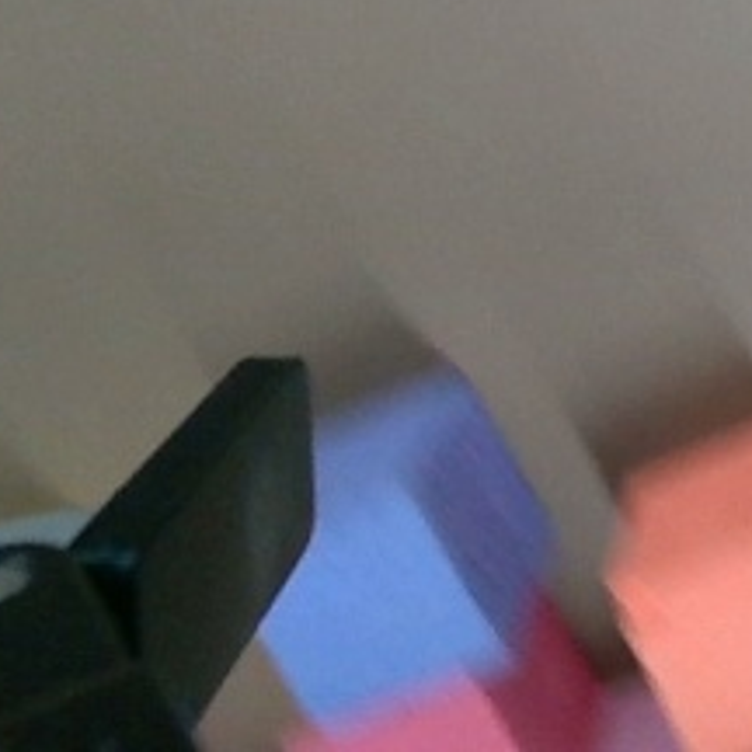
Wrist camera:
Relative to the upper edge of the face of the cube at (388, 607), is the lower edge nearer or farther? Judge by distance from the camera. farther
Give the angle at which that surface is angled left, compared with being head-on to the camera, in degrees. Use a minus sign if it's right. 19
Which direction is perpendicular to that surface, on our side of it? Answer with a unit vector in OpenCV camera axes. x=-0.30, y=0.45, z=-0.84
